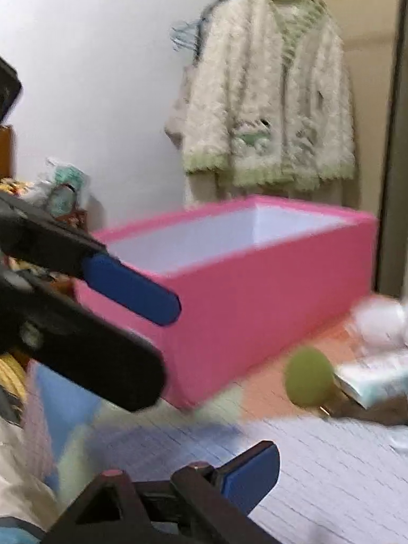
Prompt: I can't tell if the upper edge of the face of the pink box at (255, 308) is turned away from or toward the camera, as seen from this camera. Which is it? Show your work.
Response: Normal (right, down, forward): (0.62, 0.21, -0.76)
Result: toward

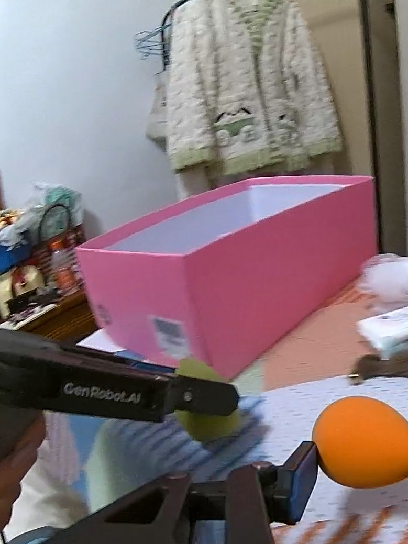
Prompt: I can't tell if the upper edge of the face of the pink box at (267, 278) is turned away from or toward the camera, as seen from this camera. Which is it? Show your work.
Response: Normal (right, down, forward): (0.64, 0.10, -0.76)
Result: toward

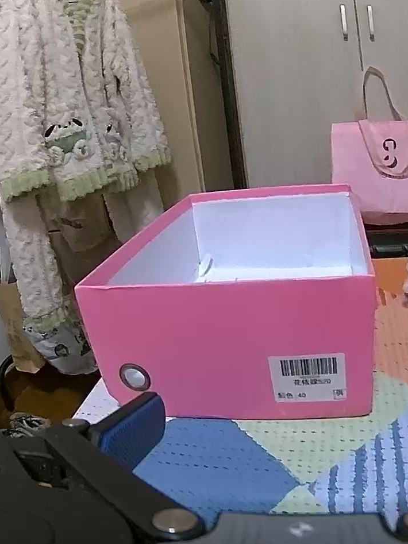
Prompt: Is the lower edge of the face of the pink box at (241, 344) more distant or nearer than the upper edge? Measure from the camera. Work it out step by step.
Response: Normal (right, down, forward): (-0.27, 0.37, -0.89)
Result: more distant

